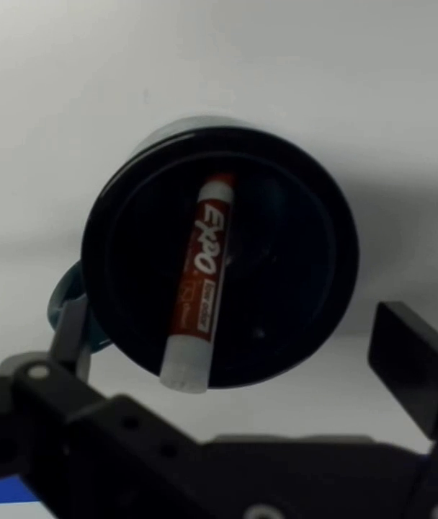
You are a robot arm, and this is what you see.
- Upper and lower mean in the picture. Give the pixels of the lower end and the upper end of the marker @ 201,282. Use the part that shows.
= 182,392 and 219,173
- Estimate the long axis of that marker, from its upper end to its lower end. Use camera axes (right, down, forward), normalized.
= (-0.13, 0.88, -0.46)
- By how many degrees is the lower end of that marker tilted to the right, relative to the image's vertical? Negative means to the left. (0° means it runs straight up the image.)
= -10
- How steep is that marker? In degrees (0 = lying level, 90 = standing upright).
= 48 degrees
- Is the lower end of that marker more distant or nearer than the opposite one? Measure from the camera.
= nearer
